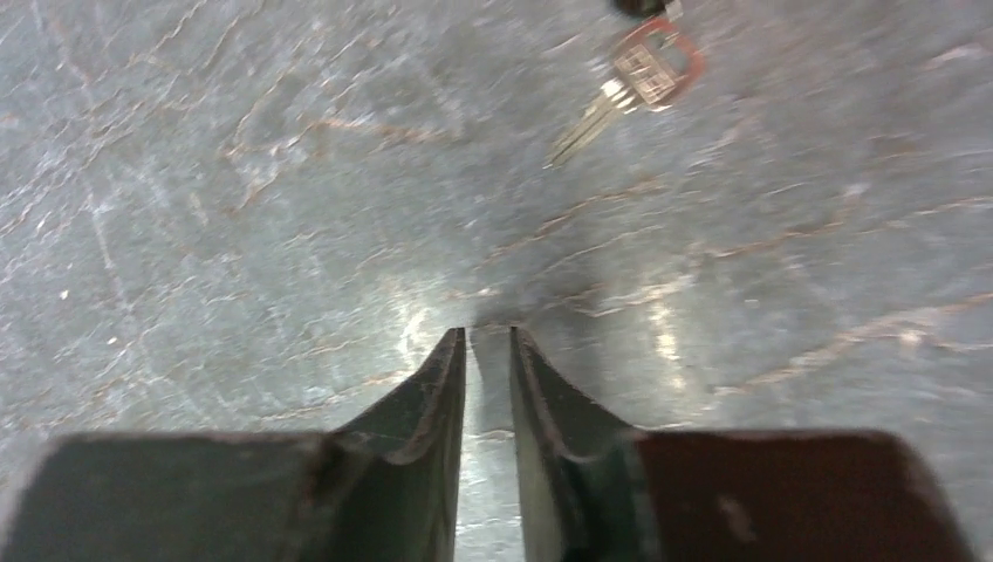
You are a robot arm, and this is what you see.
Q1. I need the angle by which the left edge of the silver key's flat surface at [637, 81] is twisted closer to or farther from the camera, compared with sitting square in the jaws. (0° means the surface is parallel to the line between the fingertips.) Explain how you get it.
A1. Normal (right, down, forward): (-0.15, 0.06, -0.99)
Line between the fingertips: (1.00, -0.01, 0.01)
Result: 9° farther from the camera

